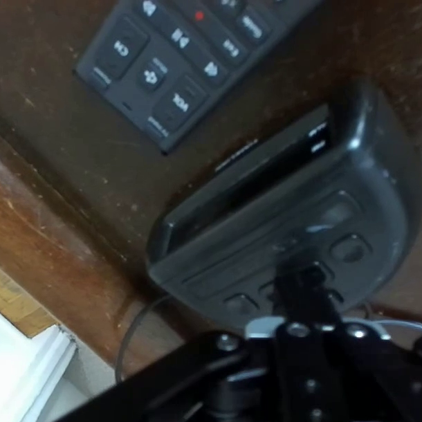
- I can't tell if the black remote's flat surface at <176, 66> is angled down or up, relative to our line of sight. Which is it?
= down
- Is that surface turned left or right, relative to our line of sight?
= left
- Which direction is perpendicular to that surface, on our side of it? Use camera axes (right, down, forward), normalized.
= [-0.28, 0.57, -0.77]
